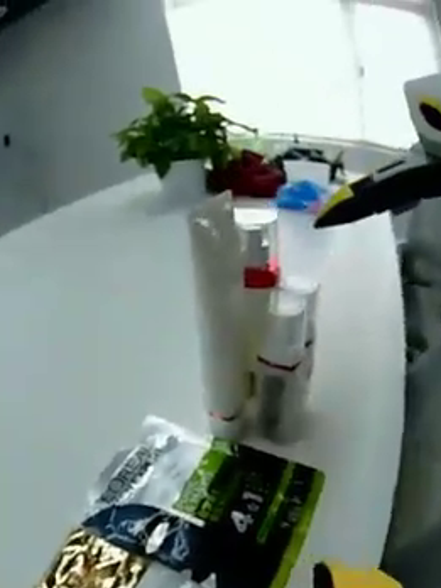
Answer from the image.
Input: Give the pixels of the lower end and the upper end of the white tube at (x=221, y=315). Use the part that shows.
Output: (x=224, y=438) and (x=210, y=194)
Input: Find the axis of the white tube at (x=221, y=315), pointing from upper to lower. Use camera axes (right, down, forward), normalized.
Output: [0.05, 0.91, 0.42]
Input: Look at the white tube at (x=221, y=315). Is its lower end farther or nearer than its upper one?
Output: farther
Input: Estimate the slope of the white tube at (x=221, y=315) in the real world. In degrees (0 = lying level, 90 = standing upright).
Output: 87 degrees
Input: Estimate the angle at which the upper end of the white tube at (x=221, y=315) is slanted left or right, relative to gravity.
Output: 1 degree right
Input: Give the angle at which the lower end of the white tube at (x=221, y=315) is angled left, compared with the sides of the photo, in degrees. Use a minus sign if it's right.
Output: -3
